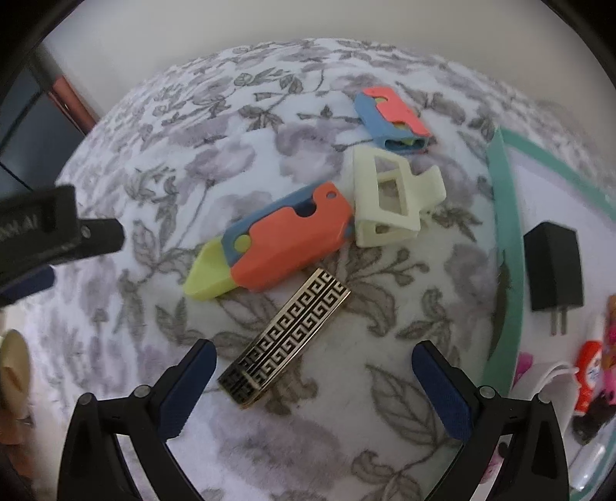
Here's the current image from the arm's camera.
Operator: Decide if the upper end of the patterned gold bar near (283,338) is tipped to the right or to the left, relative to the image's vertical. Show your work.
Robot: Ends: upper (332,275); lower (232,400)
Result: right
